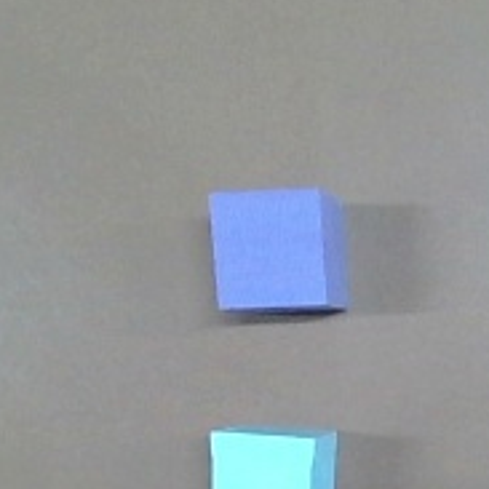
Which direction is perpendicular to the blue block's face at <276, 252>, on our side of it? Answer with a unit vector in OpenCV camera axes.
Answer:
[-0.30, -0.03, -0.95]
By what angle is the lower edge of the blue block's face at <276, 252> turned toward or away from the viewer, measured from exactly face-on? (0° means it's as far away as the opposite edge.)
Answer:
Toward the viewer by 2 degrees
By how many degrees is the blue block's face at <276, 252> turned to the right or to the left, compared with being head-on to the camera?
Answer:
To the left by 16 degrees
